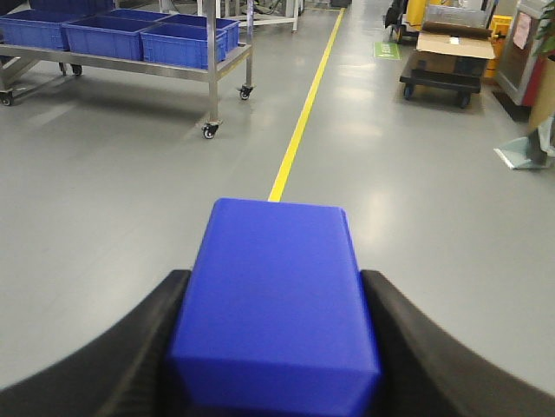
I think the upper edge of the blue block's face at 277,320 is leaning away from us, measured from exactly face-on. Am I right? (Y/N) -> Y
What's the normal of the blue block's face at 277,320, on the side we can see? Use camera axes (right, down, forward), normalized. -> [0.05, -0.87, -0.49]
